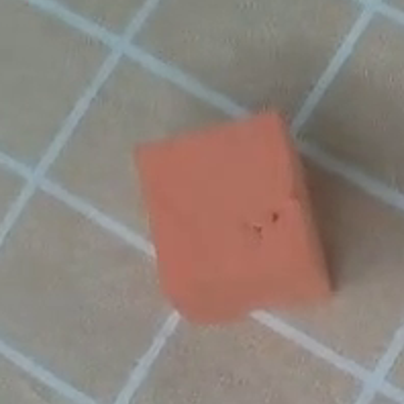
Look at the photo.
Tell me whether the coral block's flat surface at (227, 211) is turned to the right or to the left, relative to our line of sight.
left
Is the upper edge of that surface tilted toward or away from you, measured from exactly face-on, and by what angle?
away by 15°
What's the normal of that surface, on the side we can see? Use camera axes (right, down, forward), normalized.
(-0.19, -0.26, -0.95)
